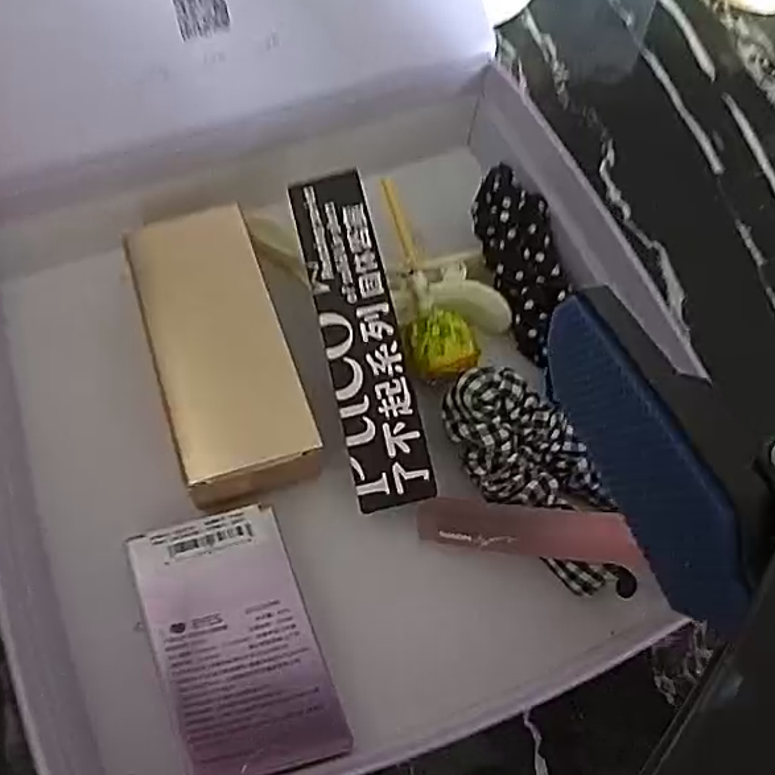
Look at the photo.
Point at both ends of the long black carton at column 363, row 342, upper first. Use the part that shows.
column 325, row 177 and column 397, row 507
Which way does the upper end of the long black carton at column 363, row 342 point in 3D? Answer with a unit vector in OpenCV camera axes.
[-0.22, -0.97, 0.04]
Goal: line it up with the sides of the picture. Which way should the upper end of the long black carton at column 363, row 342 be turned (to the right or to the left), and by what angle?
Turn it 12° to the right
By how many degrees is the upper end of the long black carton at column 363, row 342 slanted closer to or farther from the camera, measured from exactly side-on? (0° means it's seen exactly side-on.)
6° farther from the camera
